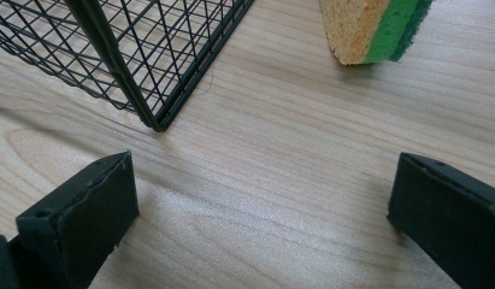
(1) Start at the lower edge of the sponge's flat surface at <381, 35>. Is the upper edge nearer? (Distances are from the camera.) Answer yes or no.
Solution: Yes
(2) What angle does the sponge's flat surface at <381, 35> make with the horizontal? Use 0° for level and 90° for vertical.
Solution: 77°
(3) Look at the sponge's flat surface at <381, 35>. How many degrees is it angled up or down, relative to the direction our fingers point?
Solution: Down by 33°
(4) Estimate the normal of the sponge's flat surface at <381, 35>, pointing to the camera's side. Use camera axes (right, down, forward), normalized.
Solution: (-0.02, 0.77, -0.64)
